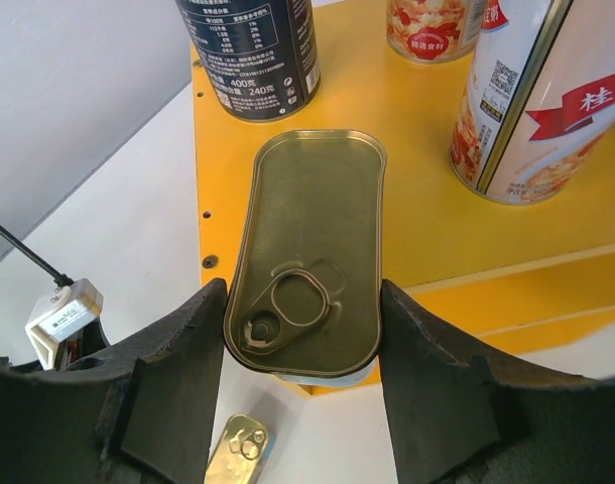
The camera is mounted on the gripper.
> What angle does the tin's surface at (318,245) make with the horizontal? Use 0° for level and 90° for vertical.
2 deg
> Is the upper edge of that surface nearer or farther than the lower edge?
Farther
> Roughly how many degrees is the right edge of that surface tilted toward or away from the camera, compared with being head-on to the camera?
4 deg toward
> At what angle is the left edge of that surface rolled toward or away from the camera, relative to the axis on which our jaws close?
6 deg away
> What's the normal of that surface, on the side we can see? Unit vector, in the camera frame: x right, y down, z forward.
x=-0.09, y=-0.44, z=-0.89
